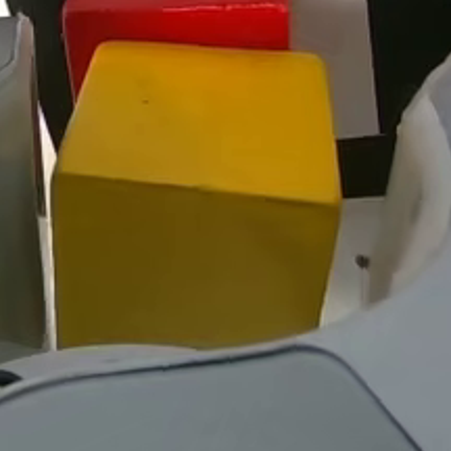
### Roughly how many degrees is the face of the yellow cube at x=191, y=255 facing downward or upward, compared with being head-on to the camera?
40° down

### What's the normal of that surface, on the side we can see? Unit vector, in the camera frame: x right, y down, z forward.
[-0.06, 0.61, -0.79]

